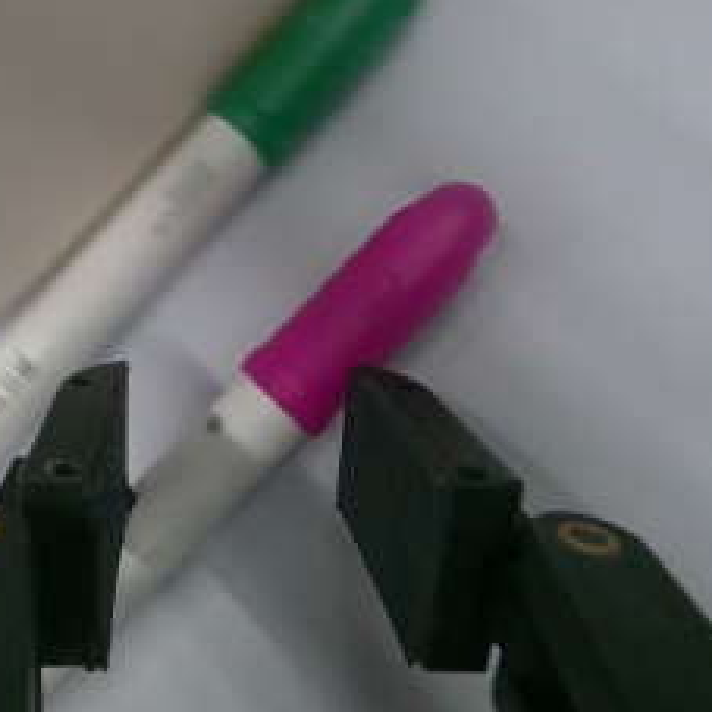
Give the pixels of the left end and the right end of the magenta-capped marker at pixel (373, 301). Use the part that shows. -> (271, 397) and (486, 193)
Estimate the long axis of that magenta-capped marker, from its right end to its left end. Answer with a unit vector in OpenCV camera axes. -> [-0.71, 0.69, -0.16]
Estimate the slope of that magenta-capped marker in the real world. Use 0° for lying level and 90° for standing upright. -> 0 deg
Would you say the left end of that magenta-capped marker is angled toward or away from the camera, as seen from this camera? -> Toward
